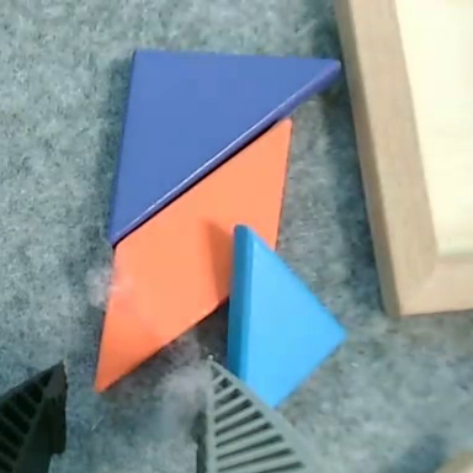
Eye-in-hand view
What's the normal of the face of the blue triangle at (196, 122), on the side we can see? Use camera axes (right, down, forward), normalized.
(0.08, -0.20, -0.98)
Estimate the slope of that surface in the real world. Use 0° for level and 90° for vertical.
1°
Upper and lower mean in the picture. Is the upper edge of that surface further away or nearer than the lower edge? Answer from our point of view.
Further away
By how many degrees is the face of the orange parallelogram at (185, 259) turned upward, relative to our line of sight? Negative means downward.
7
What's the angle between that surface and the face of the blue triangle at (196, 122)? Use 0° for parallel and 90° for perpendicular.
3°
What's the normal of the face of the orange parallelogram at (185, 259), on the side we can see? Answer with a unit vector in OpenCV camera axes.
(0.11, -0.17, -0.98)
